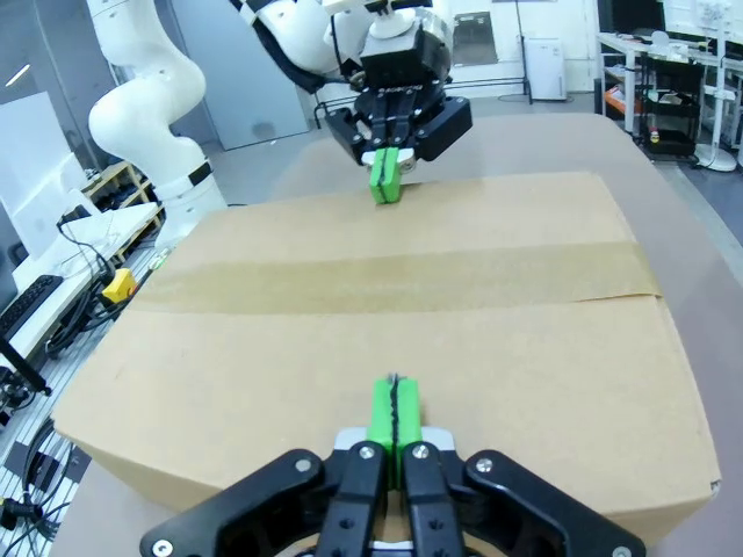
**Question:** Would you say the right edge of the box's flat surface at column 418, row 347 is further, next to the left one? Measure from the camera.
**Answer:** No

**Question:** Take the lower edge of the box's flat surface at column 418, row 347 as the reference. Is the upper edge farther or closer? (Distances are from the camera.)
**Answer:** Farther

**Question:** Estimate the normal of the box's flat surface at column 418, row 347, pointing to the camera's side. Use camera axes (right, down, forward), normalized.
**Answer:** x=-0.22, y=-0.77, z=-0.60

